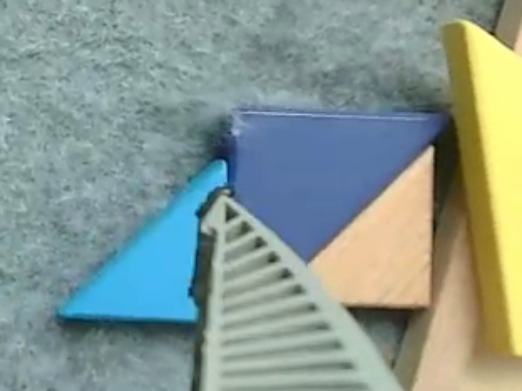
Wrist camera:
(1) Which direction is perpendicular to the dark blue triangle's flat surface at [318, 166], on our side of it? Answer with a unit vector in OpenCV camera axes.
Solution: [0.36, 0.04, -0.93]
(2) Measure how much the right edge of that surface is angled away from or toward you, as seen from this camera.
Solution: Away by 25°.
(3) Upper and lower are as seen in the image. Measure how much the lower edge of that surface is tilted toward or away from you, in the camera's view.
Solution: 0°.
